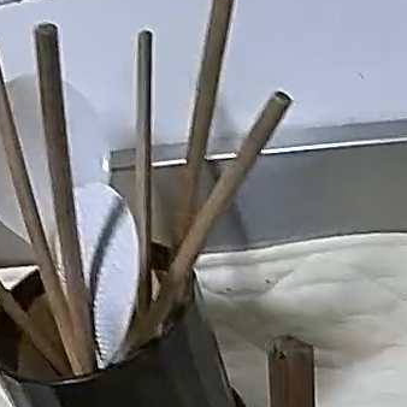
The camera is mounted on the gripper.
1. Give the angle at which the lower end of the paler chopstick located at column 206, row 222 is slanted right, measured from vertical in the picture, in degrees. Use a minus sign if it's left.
-30
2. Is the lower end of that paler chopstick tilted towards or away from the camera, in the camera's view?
Away
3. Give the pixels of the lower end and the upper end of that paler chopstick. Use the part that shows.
column 132, row 355 and column 282, row 91
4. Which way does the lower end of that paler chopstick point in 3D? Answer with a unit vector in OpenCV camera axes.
[-0.41, 0.74, 0.53]
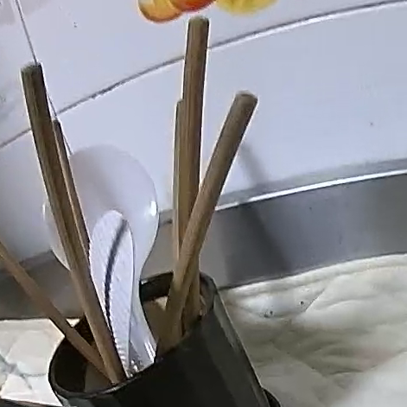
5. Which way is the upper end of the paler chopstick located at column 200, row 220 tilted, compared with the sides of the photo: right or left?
Right
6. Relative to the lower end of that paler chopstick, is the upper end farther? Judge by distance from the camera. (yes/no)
No
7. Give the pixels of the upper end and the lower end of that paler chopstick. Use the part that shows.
column 247, row 92 and column 164, row 352
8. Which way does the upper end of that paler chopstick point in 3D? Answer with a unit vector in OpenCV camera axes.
[0.25, -0.83, -0.50]
